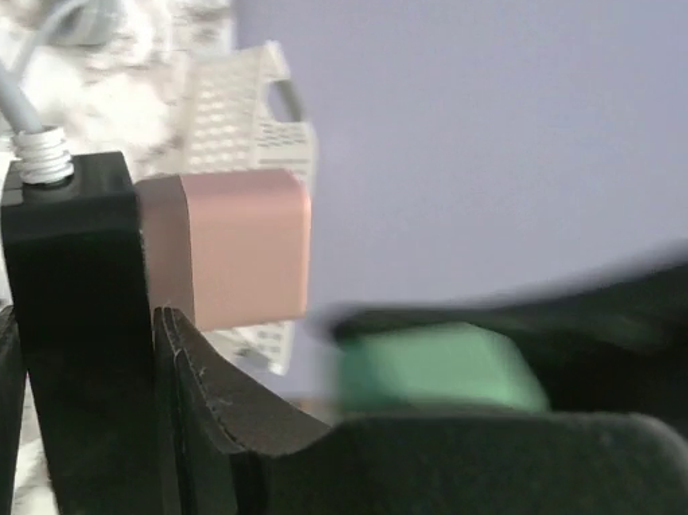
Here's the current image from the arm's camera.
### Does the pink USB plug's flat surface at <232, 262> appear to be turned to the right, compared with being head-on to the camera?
yes

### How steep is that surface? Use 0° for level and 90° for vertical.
57 degrees

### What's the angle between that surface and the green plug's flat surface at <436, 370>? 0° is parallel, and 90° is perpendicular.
74 degrees

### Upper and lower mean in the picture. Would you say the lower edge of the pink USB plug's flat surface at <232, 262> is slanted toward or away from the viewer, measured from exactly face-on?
away from the viewer

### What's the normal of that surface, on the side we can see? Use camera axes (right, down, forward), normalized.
[0.43, 0.40, -0.81]

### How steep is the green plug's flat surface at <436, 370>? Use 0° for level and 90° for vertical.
81 degrees

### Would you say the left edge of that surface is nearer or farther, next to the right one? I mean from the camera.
nearer

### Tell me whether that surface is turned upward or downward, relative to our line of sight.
upward

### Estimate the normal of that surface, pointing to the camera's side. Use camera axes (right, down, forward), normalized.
[0.09, -0.74, -0.66]

